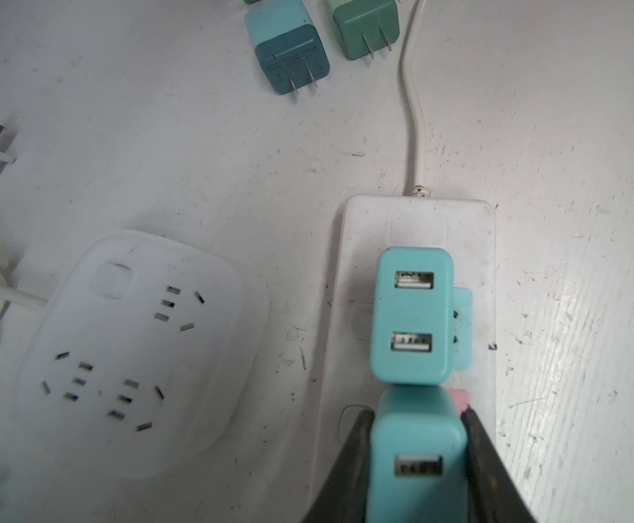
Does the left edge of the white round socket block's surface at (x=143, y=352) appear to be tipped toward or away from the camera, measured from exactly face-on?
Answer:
Away
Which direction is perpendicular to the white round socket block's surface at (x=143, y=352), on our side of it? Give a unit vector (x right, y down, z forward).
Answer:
[-0.33, -0.23, -0.92]
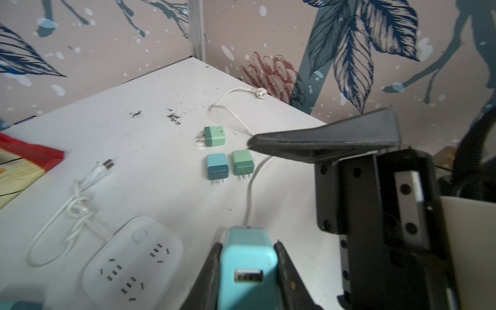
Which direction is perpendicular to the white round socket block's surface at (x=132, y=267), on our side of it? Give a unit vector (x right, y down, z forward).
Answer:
[0.13, -0.64, -0.76]
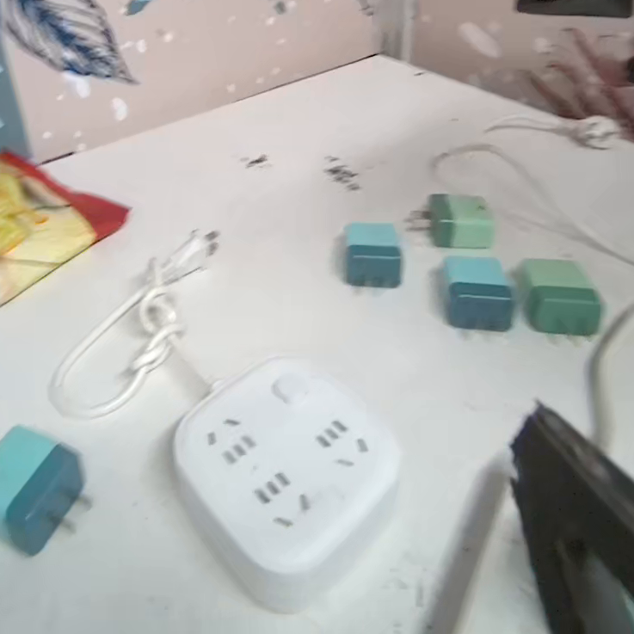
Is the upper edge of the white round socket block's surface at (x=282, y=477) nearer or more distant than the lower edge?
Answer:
More distant
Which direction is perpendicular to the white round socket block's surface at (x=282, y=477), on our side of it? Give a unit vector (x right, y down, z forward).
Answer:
[0.03, -0.74, -0.67]
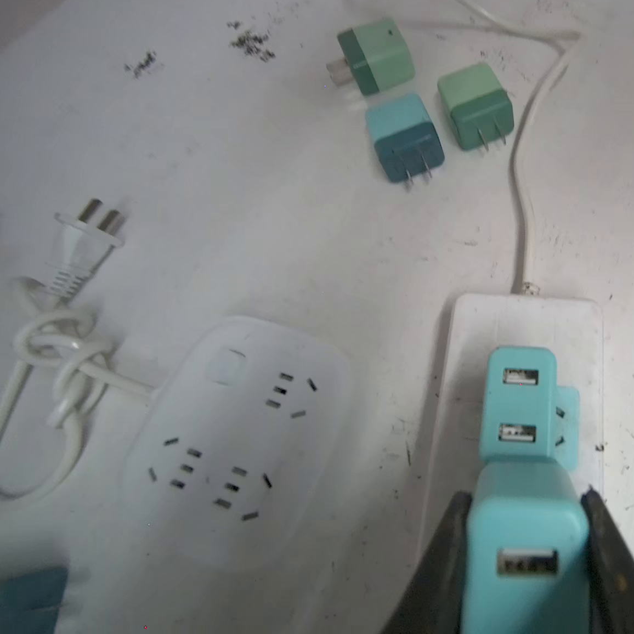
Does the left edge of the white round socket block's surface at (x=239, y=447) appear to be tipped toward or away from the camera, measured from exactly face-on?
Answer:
Away
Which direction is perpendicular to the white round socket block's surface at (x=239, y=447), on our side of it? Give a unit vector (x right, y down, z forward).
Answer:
[-0.50, -0.33, -0.80]
